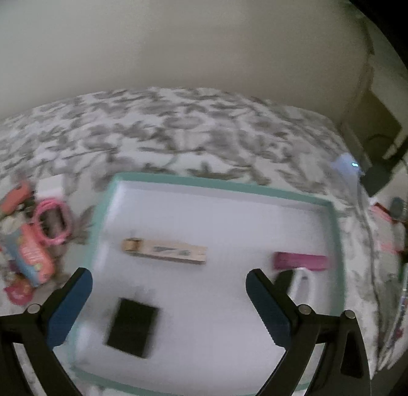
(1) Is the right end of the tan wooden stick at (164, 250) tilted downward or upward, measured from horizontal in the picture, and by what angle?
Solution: down by 7°
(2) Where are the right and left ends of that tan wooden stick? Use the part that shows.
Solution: (206, 255) and (121, 244)
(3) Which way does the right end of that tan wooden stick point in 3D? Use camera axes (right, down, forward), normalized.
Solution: x=1.00, y=0.09, z=0.03
